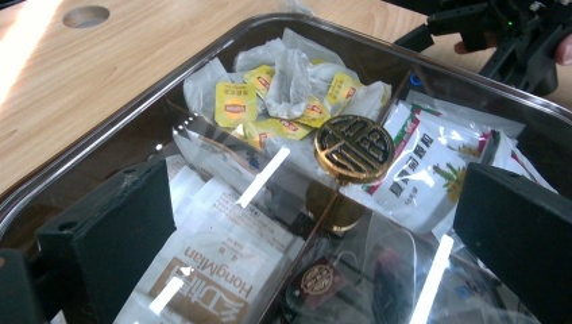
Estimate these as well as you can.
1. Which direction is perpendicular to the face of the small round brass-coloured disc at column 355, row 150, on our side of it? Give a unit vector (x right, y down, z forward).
[0.03, -0.53, -0.85]
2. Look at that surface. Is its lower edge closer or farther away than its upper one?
closer
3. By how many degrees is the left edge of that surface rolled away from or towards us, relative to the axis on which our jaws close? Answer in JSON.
{"direction": "towards", "degrees": 2}
